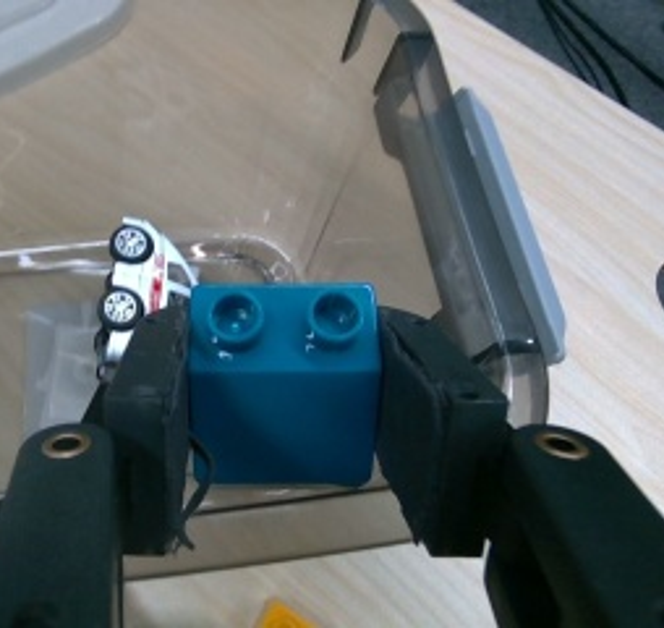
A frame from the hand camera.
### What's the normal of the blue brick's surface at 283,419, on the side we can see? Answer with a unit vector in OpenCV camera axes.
(0.14, 0.32, -0.94)

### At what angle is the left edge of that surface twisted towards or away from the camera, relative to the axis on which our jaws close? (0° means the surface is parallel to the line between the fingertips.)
away by 2 degrees

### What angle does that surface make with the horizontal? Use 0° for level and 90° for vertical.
43 degrees

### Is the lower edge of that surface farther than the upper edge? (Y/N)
Y

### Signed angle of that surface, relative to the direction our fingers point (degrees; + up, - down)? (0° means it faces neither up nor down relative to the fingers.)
-1

